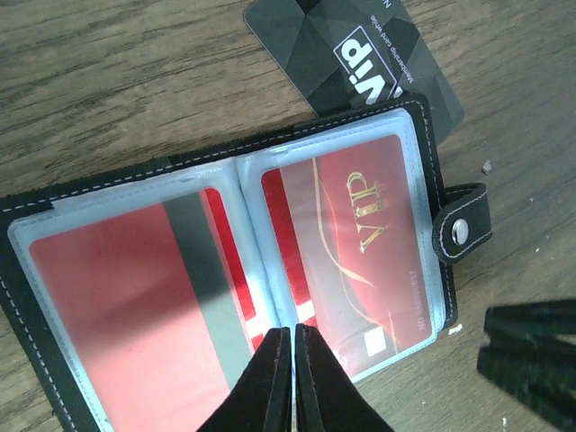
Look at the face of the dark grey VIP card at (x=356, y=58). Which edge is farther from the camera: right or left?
right
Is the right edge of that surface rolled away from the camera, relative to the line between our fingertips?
yes
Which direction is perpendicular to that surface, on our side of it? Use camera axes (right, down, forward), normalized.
(0.33, 0.15, -0.93)
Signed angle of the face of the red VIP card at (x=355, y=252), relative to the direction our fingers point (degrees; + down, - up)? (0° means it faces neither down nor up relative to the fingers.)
-15
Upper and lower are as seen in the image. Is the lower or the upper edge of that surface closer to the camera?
upper
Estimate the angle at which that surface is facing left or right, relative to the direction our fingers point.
21 degrees right
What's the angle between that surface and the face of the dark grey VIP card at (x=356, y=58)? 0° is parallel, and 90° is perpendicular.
1 degree
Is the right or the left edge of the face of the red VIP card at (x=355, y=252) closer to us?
left
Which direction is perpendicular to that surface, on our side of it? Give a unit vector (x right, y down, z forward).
(0.34, 0.14, -0.93)
